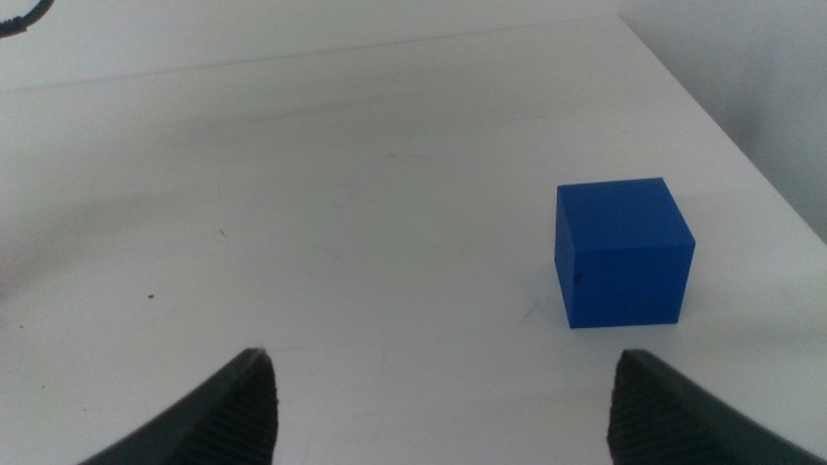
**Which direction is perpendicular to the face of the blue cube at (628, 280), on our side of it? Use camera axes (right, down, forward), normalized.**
x=-0.06, y=0.63, z=-0.78

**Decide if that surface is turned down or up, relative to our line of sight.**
Down

